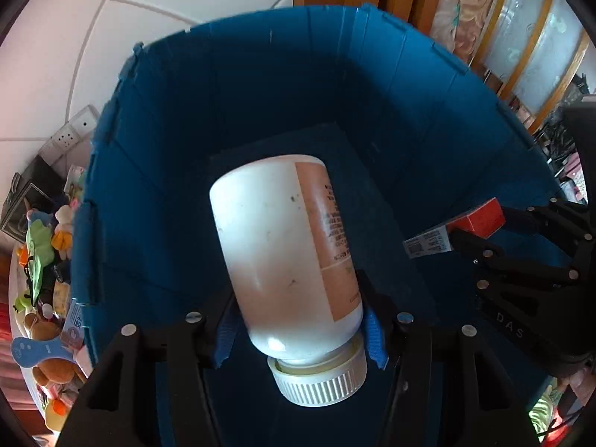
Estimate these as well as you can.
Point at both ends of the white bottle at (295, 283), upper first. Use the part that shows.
(262, 159) and (332, 404)

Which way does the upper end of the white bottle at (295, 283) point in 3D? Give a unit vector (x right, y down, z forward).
[-0.26, -0.96, 0.01]

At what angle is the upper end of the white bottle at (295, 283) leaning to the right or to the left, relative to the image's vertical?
16 degrees to the left

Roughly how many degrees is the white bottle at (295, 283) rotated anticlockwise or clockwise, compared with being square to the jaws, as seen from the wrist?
16 degrees anticlockwise

